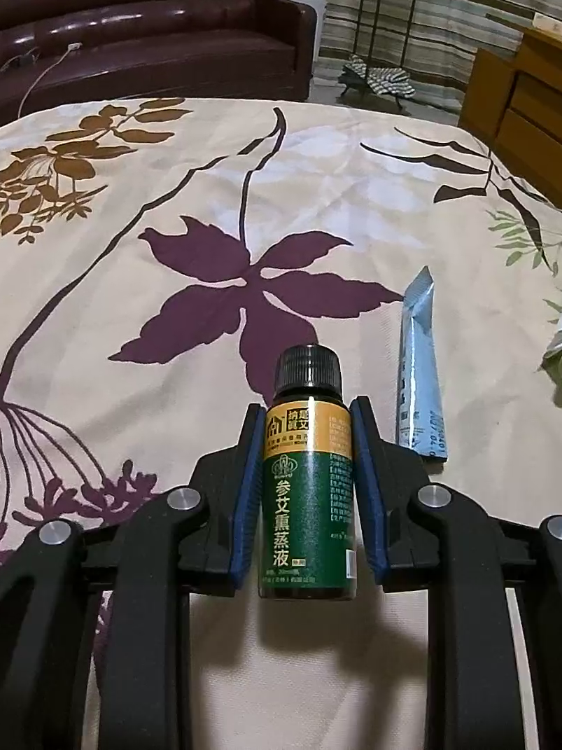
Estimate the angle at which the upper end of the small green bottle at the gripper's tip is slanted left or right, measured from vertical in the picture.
Right by 1°

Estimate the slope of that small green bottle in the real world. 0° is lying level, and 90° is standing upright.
8°

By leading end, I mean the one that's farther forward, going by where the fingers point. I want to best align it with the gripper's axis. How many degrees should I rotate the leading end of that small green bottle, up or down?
Turn it down by 38°

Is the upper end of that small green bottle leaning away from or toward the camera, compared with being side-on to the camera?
Away from the camera

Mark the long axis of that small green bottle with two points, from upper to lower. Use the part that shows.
(x=309, y=344) and (x=307, y=599)

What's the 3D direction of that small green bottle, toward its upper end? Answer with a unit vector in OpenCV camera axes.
[0.04, -0.89, 0.46]

